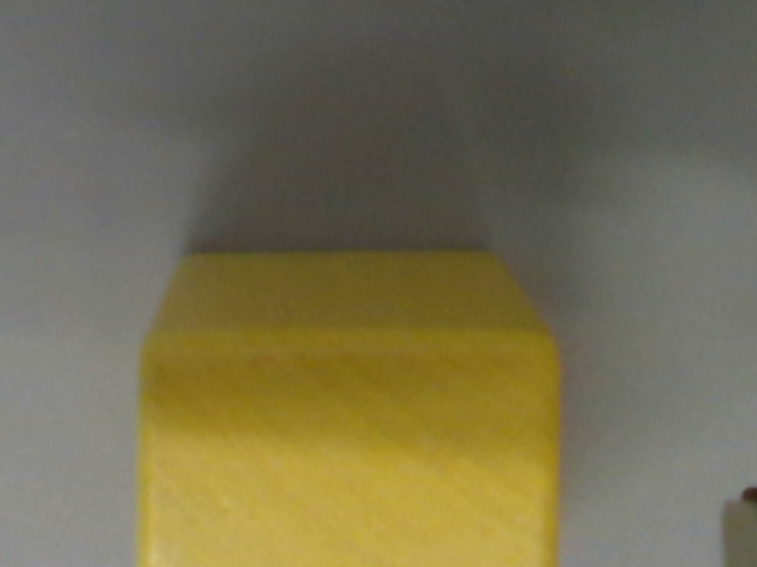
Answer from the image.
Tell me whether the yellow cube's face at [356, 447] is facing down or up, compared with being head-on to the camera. Down
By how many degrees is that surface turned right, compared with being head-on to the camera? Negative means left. 4
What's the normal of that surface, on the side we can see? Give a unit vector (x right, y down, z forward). [0.08, 0.22, -0.97]
